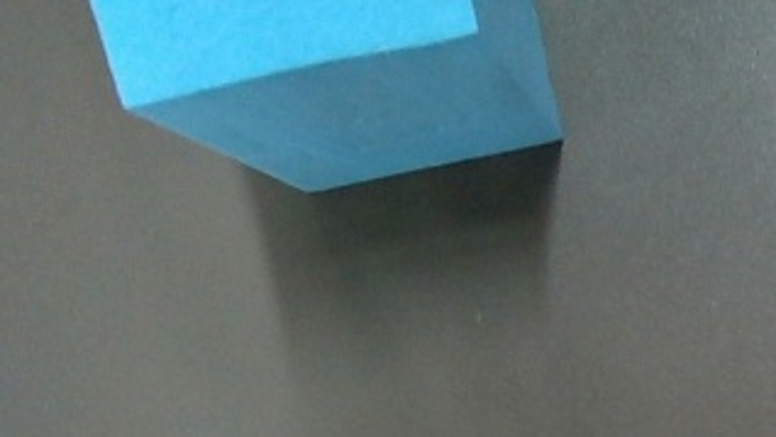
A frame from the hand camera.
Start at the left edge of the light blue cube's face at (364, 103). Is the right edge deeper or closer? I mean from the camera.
Deeper.
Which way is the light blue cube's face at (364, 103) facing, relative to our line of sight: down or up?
Down.
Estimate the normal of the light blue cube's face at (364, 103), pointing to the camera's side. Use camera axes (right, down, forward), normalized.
x=0.18, y=0.95, z=-0.25
